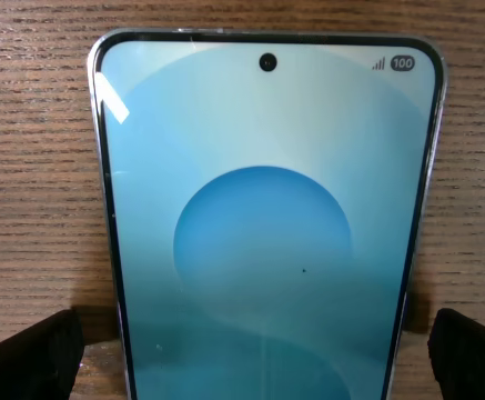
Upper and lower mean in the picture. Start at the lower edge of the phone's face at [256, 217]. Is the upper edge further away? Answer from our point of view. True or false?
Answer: False.
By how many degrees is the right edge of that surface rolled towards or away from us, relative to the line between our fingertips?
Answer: 1 degree away.
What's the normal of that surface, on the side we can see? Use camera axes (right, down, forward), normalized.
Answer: x=-0.03, y=0.31, z=-0.95
